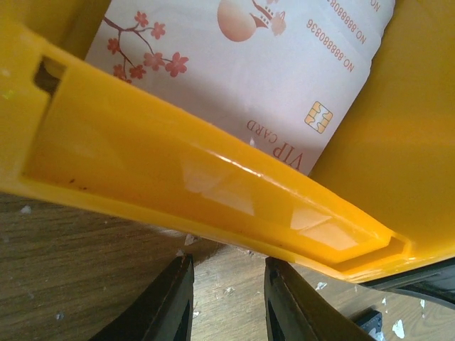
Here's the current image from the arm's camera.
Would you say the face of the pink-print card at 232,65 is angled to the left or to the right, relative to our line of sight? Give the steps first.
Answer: Normal (right, down, forward): [0.39, 0.28, -0.88]
Result: To the right.
